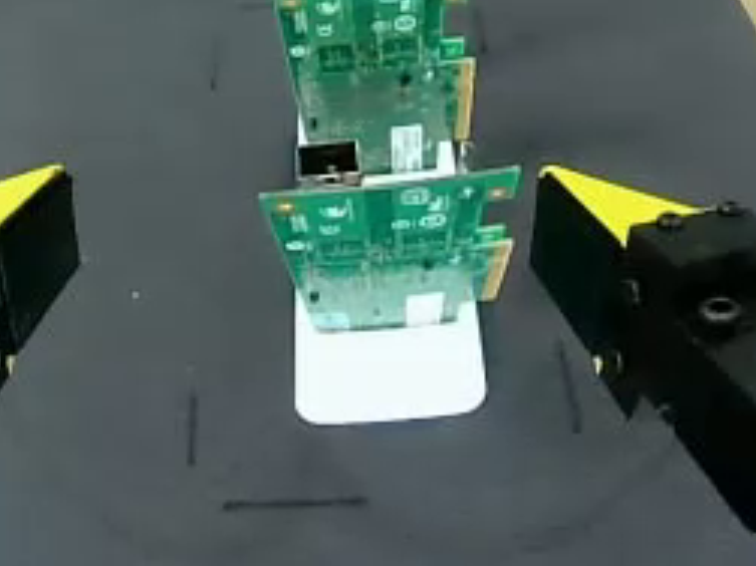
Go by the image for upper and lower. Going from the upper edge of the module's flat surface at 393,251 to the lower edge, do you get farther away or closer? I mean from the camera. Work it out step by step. Normal (right, down, forward): x=0.06, y=0.92, z=-0.38
Result: Farther away
